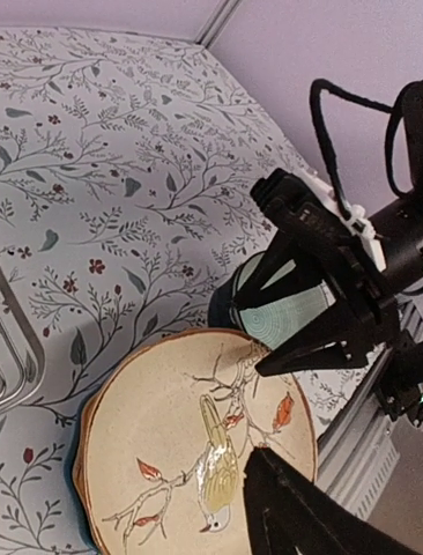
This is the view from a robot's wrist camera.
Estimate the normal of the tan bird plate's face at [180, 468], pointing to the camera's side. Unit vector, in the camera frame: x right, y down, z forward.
(0.55, -0.37, -0.75)
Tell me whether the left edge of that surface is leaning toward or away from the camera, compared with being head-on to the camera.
toward
